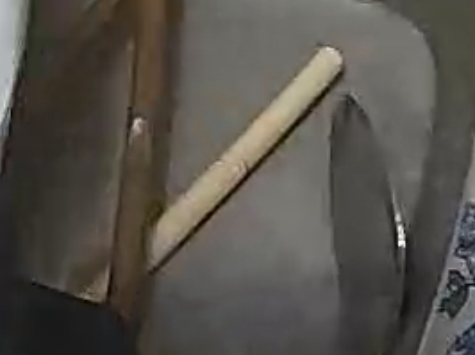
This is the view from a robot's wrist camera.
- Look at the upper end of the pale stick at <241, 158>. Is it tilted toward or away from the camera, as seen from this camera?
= away from the camera
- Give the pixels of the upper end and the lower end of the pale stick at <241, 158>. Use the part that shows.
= <340, 52> and <138, 261>
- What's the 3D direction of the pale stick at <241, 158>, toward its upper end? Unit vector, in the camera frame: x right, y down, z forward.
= x=0.68, y=-0.69, z=0.25
